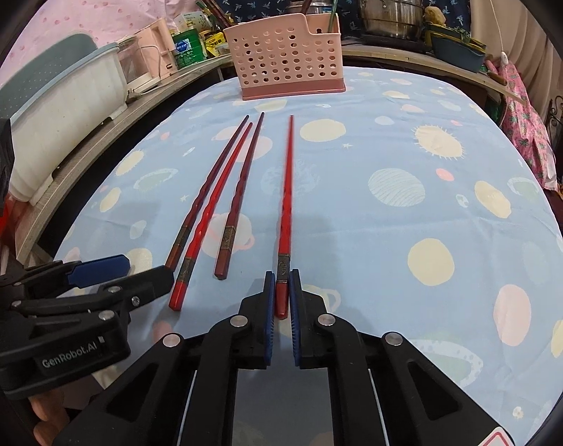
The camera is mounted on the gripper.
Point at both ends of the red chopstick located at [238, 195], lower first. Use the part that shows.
[219, 279] and [263, 112]
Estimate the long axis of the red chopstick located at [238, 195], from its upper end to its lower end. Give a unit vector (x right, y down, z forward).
x=-0.06, y=0.79, z=-0.61
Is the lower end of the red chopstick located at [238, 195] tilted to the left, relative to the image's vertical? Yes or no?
Yes.
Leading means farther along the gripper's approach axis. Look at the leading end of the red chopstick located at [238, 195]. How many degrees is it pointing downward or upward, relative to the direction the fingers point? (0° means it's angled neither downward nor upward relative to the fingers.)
Up by 38 degrees.
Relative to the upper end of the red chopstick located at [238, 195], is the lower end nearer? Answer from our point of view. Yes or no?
Yes.
